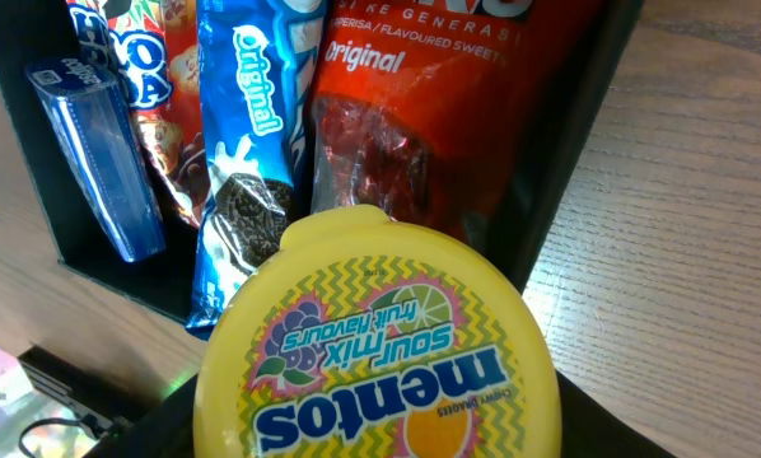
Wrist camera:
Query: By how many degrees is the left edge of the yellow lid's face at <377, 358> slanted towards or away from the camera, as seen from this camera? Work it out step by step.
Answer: Normal (right, down, forward): [0.01, -0.35, -0.94]
Result: 0°
